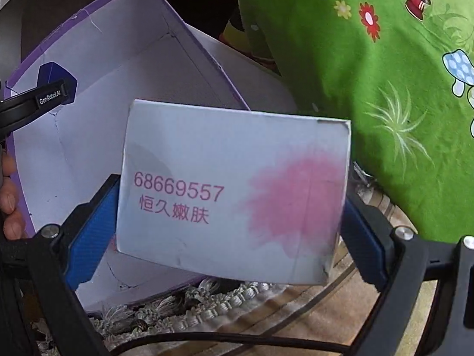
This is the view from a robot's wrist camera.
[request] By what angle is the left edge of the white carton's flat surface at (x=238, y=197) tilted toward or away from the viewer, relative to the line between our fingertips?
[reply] Away from the viewer by 7 deg.
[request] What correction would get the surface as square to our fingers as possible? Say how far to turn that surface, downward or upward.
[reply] Turn it downward by 28 deg.
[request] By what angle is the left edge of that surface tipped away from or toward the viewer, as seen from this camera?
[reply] Away from the viewer by 5 deg.
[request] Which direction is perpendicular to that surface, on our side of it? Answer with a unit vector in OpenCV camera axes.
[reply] [-0.09, 0.05, -0.99]
